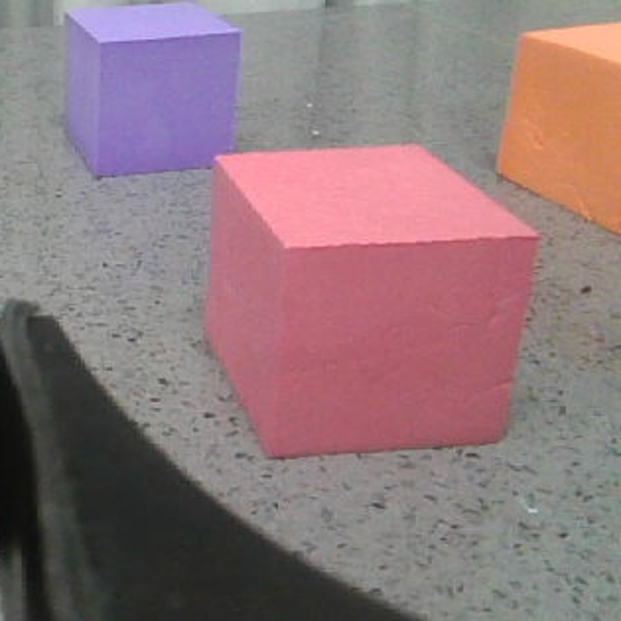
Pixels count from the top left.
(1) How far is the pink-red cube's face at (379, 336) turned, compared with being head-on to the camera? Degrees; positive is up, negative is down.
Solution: -34
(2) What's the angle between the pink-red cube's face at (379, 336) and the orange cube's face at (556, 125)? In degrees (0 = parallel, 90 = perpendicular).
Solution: 79 degrees
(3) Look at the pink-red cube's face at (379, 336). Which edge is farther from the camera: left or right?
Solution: right
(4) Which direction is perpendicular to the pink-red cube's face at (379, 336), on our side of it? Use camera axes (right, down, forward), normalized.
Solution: (0.31, 0.50, -0.81)
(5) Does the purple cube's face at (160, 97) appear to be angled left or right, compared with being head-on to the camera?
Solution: right
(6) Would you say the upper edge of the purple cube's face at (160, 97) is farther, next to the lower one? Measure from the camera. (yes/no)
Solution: no
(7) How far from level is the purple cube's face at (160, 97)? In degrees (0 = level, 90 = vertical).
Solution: 90 degrees
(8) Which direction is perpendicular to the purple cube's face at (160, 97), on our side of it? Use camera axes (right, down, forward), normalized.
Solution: (0.43, 0.49, -0.76)
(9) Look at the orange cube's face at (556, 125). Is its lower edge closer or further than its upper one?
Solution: further
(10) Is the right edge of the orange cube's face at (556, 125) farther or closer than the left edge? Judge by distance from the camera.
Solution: closer
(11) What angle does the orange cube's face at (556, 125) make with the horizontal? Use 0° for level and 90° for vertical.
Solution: 87 degrees
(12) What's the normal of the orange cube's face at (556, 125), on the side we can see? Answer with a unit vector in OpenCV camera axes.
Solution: (-0.87, 0.21, -0.45)
